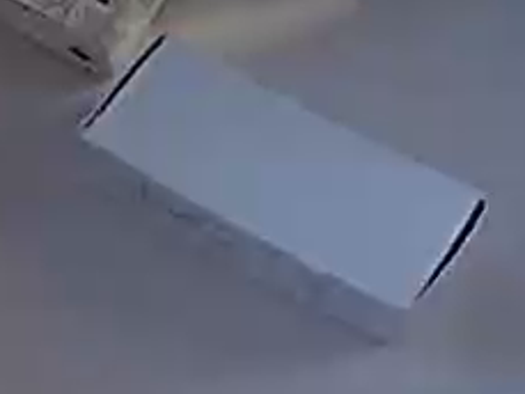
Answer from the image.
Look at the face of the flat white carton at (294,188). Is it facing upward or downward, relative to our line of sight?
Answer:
Upward.
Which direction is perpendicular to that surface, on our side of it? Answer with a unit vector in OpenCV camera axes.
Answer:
x=0.05, y=-0.29, z=-0.96
